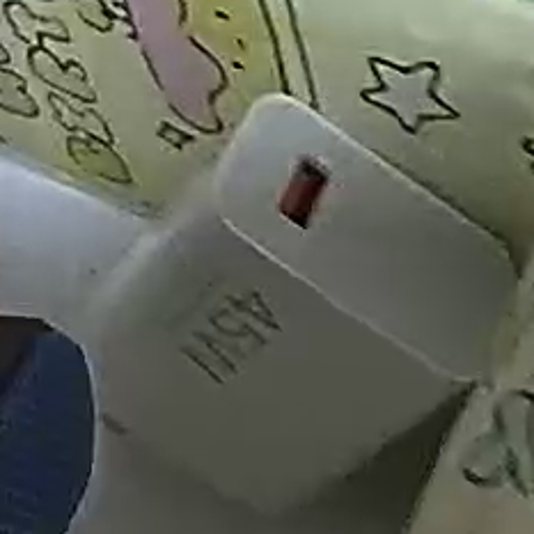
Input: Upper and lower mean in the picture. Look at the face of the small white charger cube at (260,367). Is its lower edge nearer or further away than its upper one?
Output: further away
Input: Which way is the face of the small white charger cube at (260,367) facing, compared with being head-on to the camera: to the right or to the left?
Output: left
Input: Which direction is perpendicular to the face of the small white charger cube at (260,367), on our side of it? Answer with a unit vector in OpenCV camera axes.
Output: [-0.32, 0.68, -0.66]
